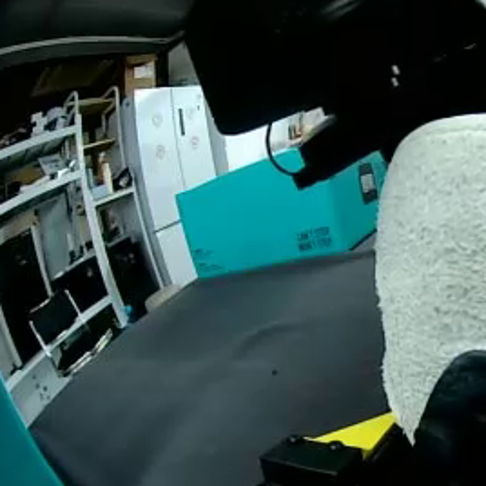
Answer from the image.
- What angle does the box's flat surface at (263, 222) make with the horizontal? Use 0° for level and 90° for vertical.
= 89 degrees
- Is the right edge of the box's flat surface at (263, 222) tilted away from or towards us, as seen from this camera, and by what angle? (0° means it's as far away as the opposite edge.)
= 38 degrees towards
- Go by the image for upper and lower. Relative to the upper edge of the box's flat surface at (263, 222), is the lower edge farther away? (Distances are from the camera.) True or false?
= true
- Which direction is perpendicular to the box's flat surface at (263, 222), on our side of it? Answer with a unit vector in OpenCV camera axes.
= x=-0.62, y=0.33, z=-0.71
